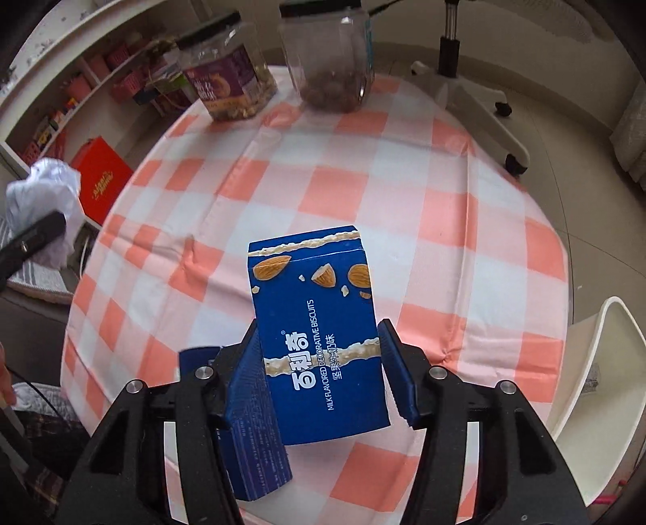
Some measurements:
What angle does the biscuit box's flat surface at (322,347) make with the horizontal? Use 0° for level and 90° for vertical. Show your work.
Normal (right, down, forward): x=0.01, y=-0.14, z=-0.99
Up: x=-0.18, y=-0.37, z=-0.91
Result: 18°
